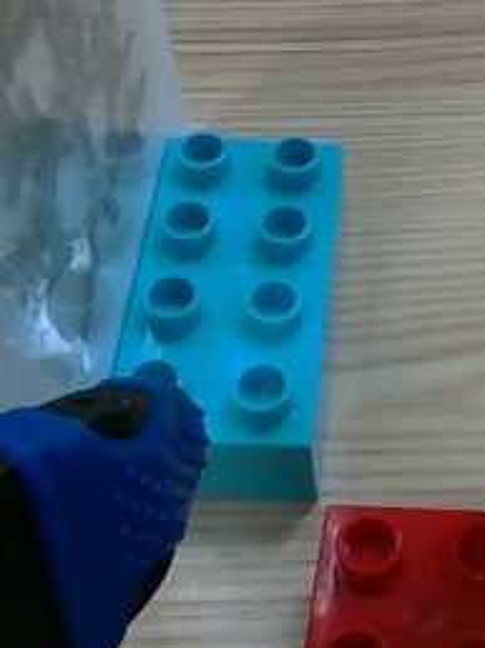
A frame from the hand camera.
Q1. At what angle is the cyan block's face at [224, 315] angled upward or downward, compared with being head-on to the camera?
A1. Up by 36 degrees.

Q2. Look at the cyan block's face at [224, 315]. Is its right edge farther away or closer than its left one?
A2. Closer.

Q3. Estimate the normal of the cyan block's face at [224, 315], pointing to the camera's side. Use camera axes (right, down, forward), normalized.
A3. x=-0.14, y=-0.57, z=-0.81

